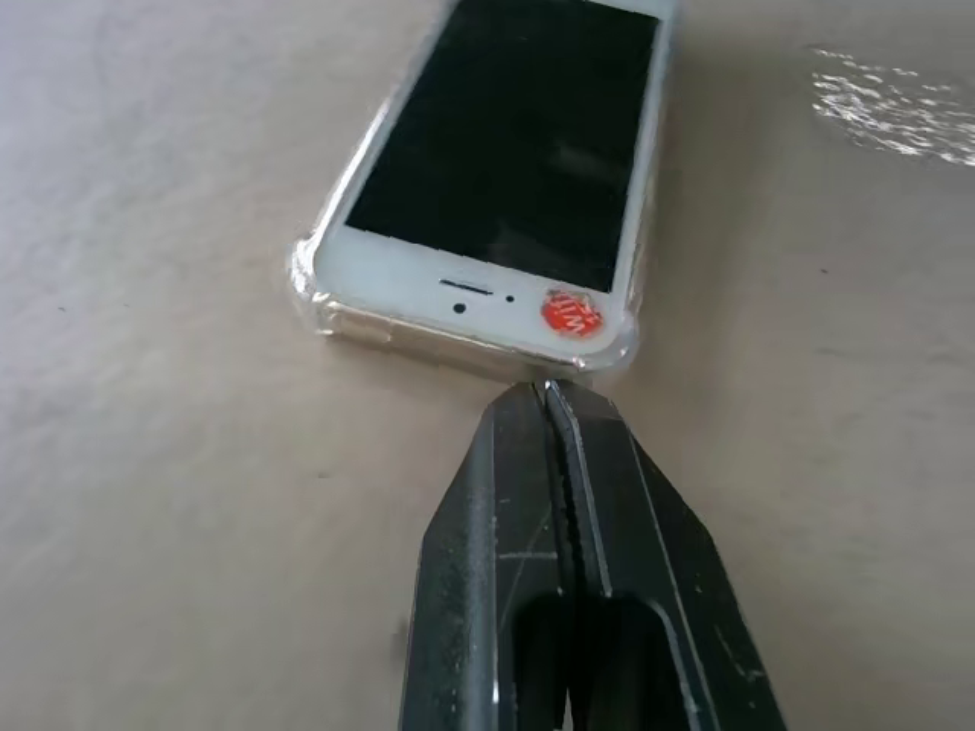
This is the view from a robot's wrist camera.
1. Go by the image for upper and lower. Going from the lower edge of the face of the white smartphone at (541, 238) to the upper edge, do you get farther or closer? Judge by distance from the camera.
Farther
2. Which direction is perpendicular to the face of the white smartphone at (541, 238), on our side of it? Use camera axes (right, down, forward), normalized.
x=0.05, y=-0.45, z=-0.89
